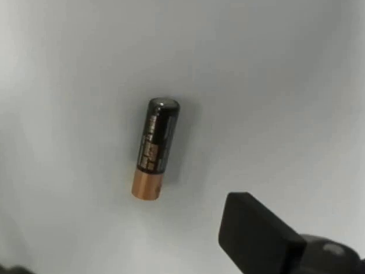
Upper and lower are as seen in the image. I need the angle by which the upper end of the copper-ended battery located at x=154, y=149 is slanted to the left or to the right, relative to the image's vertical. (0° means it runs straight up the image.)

right by 14°

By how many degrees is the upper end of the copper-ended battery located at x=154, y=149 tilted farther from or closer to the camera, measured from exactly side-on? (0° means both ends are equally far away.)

closer by 22°

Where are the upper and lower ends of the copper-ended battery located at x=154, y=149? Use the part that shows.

x=166, y=98 and x=142, y=199

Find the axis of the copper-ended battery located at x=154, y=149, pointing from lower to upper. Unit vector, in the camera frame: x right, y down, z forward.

x=0.22, y=-0.92, z=-0.33

